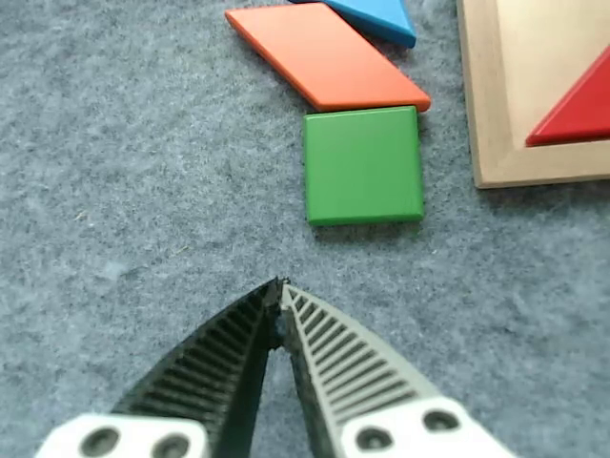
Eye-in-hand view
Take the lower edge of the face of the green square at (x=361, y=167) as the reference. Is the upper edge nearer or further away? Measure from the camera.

Further away.

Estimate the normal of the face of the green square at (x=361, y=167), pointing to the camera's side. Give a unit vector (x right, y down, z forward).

(-0.16, -0.11, -0.98)

